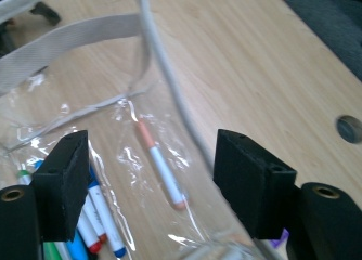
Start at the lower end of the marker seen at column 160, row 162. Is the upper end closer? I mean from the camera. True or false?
False.

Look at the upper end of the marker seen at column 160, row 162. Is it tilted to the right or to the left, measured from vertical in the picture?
Left.

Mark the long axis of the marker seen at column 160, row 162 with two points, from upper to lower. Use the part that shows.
column 138, row 119 and column 183, row 209

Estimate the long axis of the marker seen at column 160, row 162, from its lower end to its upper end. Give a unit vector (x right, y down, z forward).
(-0.48, -0.82, 0.32)

